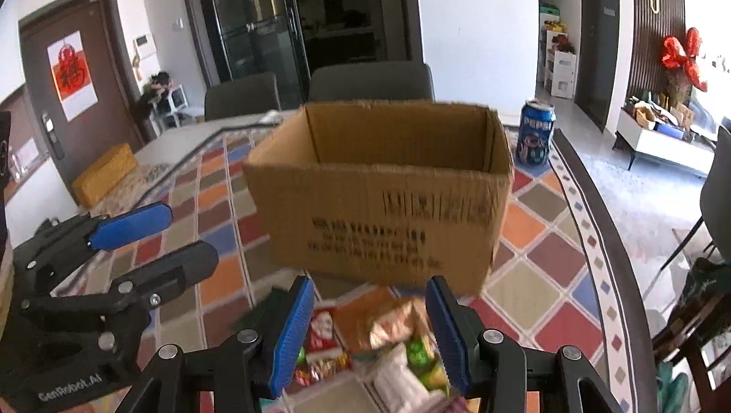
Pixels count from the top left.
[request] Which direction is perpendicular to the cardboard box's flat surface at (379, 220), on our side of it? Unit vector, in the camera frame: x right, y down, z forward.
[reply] (-0.29, 0.65, -0.70)
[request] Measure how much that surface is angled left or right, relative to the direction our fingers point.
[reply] 18 degrees left.
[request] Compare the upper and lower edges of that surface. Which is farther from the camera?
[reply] Lower.
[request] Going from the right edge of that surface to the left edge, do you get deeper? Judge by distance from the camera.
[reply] Yes.
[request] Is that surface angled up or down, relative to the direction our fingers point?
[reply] Down.
